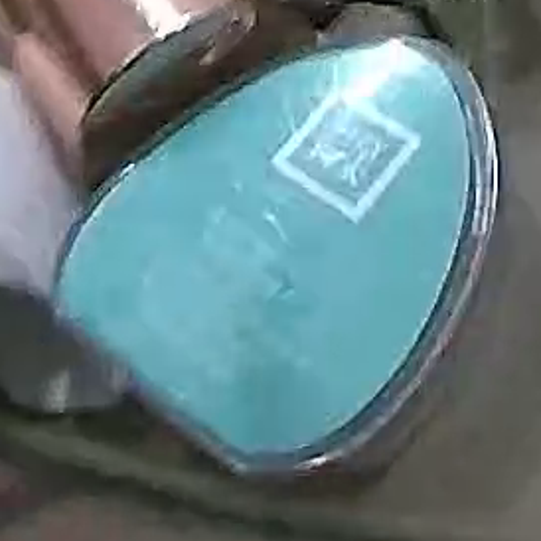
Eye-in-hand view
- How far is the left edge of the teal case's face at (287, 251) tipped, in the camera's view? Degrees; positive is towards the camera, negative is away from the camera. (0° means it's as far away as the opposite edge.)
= -17
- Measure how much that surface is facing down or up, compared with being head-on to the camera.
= 10° up
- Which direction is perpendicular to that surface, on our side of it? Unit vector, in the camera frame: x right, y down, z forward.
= (-0.30, -0.16, -0.94)
